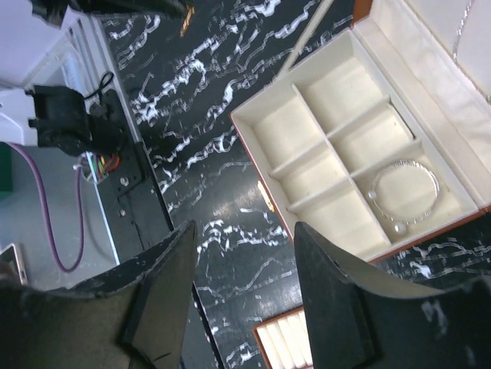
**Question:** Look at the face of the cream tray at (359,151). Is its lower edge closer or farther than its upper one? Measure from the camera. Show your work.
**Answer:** Normal (right, down, forward): (-0.44, -0.11, -0.89)
Result: closer

